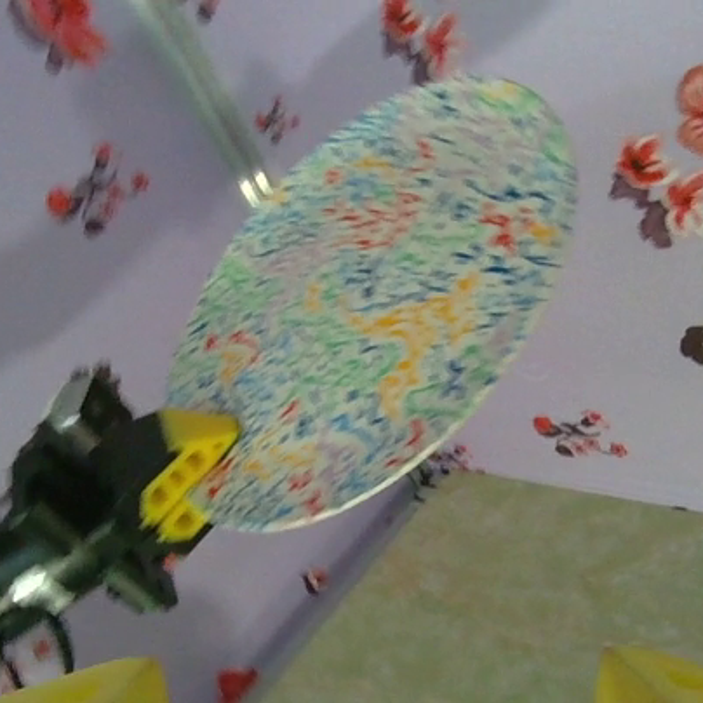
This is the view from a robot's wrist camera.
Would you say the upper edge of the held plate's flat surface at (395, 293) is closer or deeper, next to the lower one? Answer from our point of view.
deeper

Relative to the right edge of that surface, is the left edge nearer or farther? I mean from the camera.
farther

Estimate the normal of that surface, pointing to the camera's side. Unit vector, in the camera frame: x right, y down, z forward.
[-0.66, -0.47, -0.59]

